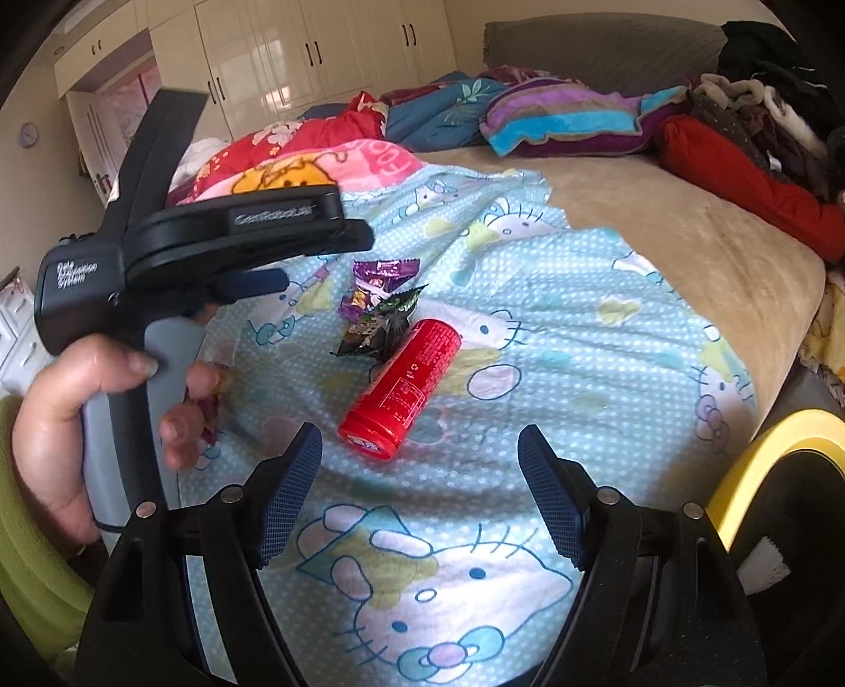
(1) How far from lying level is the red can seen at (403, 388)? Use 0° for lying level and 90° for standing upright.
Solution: 1 degree
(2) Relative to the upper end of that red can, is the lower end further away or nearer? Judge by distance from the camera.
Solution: nearer
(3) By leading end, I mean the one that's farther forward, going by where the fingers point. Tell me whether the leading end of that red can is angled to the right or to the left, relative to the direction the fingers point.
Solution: to the right
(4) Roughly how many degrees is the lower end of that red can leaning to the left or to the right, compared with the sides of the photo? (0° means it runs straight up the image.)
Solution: 32 degrees to the left
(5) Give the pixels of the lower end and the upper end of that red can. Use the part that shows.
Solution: (362, 453) and (444, 322)
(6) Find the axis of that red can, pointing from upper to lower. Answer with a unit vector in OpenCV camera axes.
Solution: (-0.45, 0.69, -0.57)
